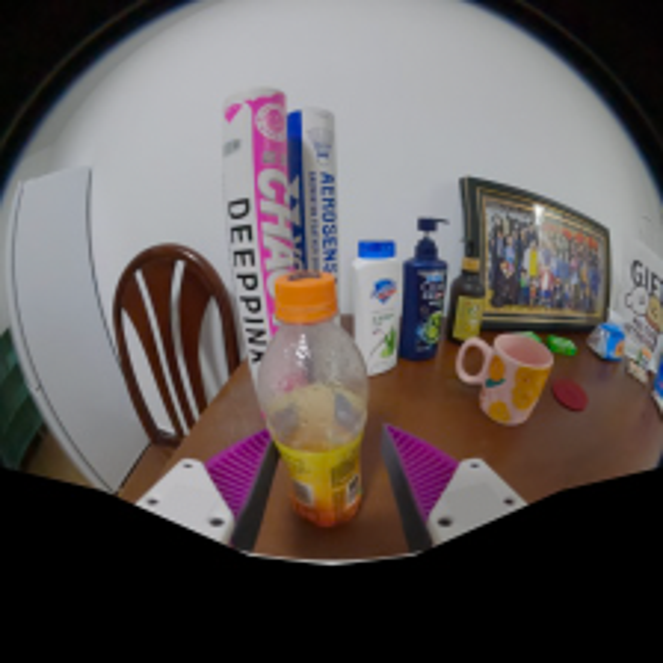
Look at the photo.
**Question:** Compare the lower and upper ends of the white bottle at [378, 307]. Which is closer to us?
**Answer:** the upper end

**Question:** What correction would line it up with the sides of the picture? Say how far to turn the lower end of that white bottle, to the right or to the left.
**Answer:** turn it 1 degree to the left

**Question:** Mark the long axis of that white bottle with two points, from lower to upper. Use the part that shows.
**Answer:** [378, 374] and [375, 240]

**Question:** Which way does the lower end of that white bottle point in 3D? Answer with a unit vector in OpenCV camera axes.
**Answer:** (0.09, 0.90, 0.42)

